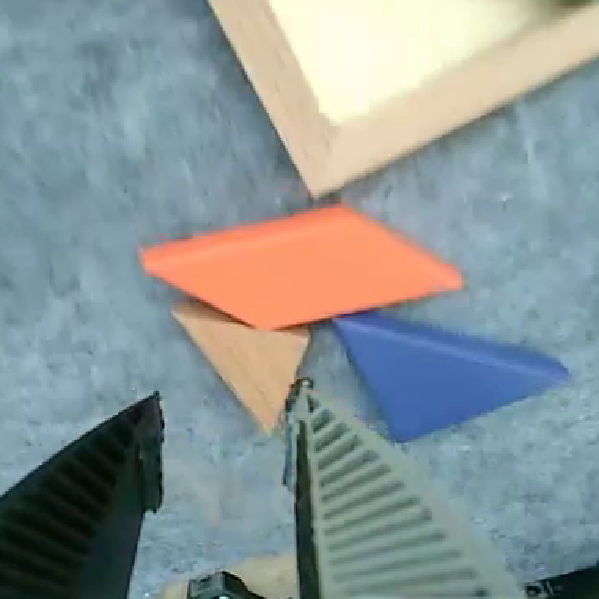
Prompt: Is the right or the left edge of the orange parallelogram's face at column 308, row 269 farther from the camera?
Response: right

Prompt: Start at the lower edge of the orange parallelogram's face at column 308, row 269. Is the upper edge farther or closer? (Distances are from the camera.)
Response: closer

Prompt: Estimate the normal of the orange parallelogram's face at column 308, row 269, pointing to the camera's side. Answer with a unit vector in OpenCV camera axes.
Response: (0.15, 0.50, -0.85)

